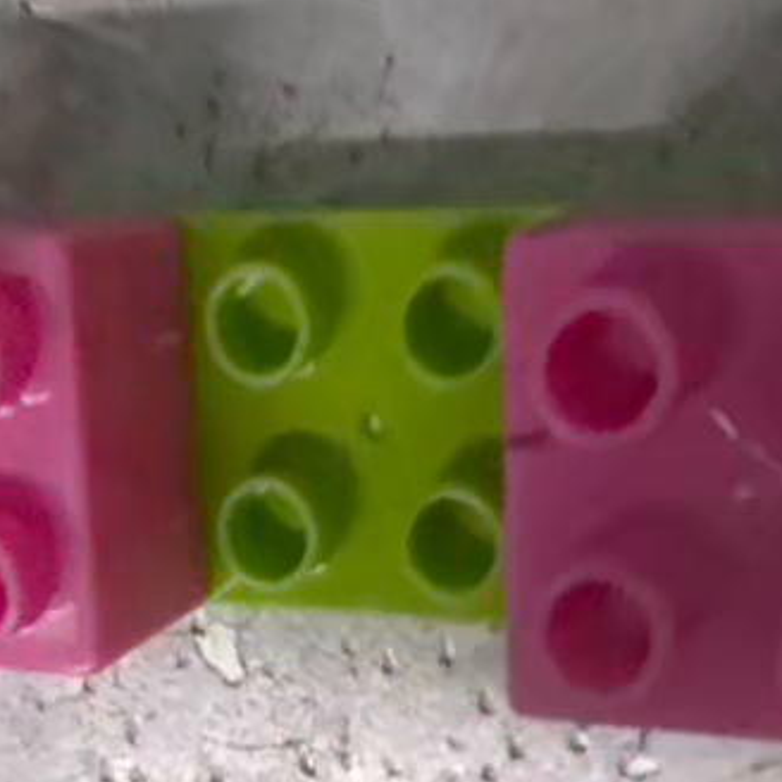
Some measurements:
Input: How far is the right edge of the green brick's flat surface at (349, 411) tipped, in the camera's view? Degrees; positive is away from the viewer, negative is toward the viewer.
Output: -18
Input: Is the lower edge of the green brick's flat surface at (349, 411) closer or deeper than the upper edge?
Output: deeper
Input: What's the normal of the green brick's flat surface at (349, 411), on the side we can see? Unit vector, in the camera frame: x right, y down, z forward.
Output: (-0.28, 0.15, -0.95)
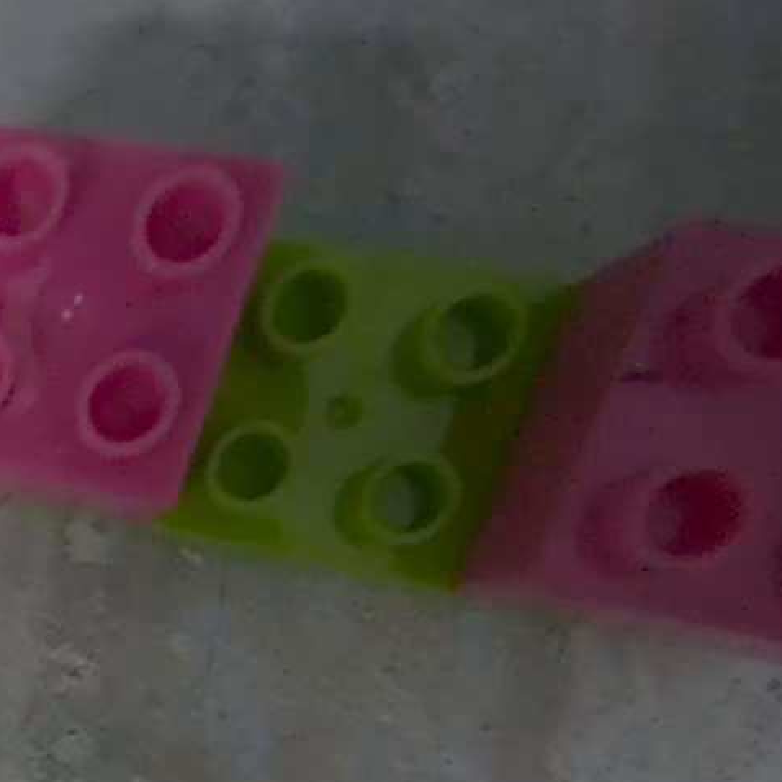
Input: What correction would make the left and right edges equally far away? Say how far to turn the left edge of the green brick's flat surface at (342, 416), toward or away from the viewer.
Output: turn it away from the viewer by 21 deg
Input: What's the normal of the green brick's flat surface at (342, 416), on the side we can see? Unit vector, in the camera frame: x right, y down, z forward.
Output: (0.39, -0.10, -0.92)
